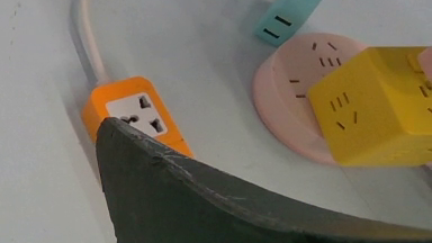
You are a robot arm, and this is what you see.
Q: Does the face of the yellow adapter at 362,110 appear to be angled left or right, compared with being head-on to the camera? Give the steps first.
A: Normal (right, down, forward): x=-0.86, y=0.11, z=-0.50
Result: Left
